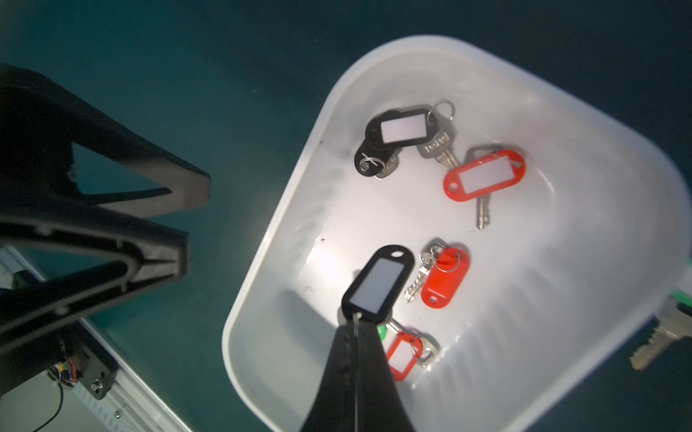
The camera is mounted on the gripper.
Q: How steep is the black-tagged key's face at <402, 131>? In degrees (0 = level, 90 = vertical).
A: 13°
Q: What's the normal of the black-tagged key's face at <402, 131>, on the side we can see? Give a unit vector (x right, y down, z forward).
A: [-0.19, 0.38, -0.91]
